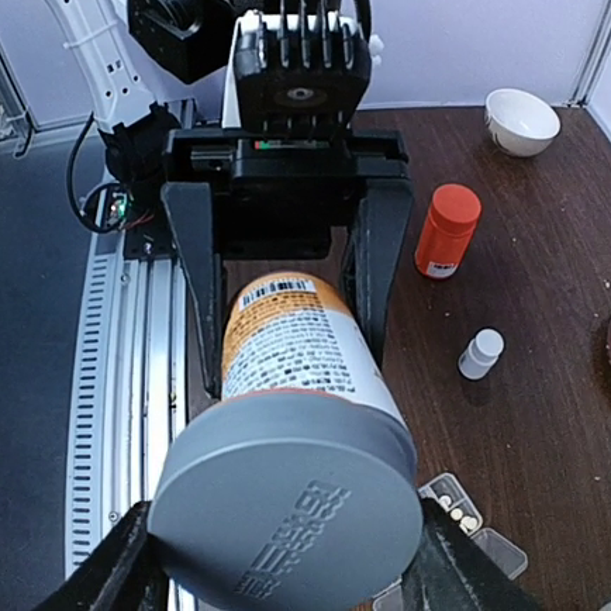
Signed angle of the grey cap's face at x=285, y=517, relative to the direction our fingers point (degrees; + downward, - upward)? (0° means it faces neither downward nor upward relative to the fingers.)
-8
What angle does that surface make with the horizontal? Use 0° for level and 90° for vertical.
49°
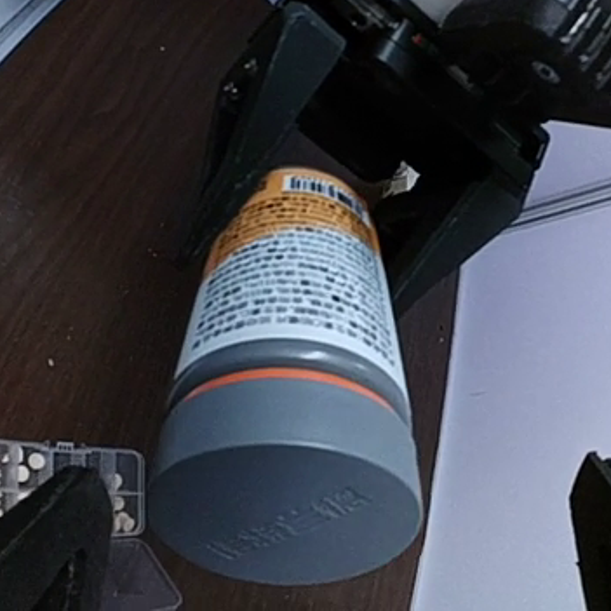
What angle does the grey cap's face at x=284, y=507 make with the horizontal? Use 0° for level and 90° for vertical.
65°
